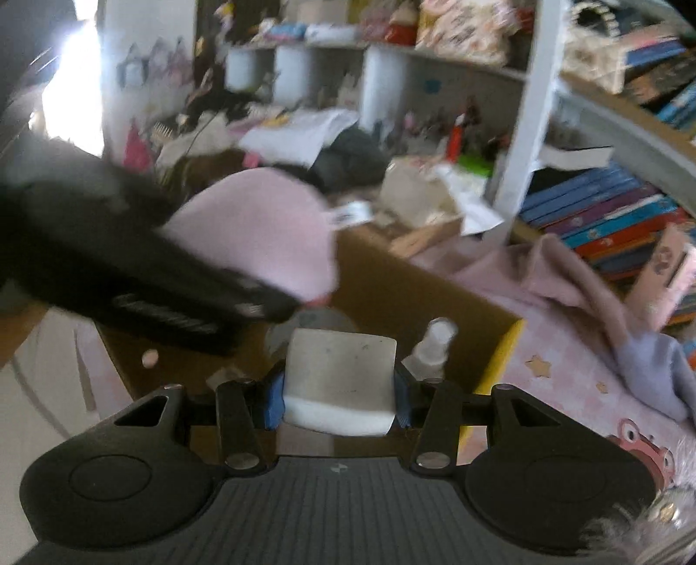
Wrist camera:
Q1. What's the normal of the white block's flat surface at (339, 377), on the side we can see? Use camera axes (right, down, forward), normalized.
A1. [0.01, -0.73, -0.68]

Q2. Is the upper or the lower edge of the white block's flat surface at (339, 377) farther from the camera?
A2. the upper edge

